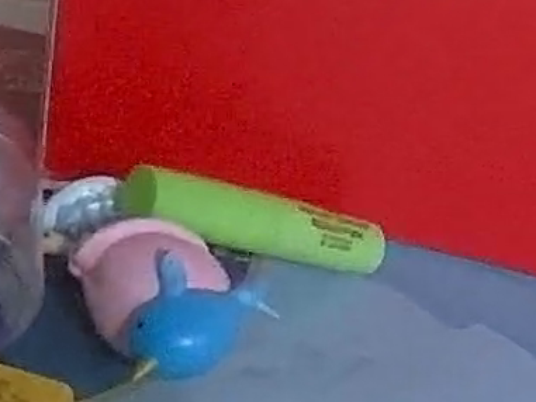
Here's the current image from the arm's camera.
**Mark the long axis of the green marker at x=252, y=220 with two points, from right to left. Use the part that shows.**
x=382, y=260 and x=121, y=186

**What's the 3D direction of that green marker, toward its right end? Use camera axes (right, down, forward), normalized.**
(0.75, 0.22, 0.63)

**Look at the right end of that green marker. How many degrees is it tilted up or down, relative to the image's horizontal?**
down by 16 degrees

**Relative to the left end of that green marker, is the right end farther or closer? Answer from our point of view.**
farther

